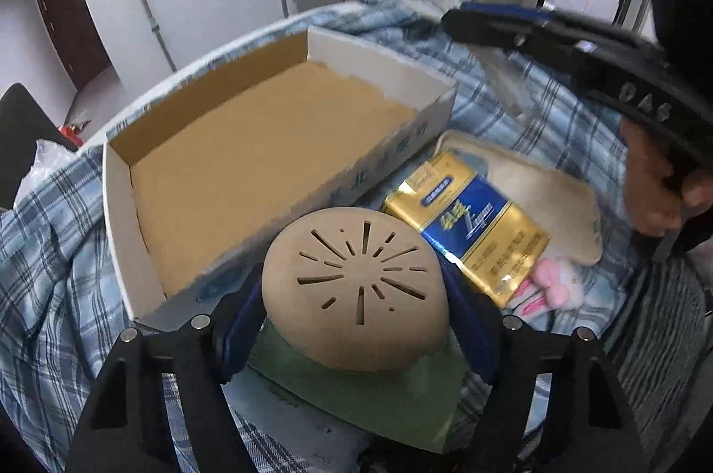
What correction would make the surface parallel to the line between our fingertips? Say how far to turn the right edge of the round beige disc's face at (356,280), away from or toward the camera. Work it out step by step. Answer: Normal (right, down, forward): [0.09, -0.59, -0.81]
Line between the fingertips: [1.00, 0.00, 0.02]
Result: Turn it toward the camera by 4 deg.
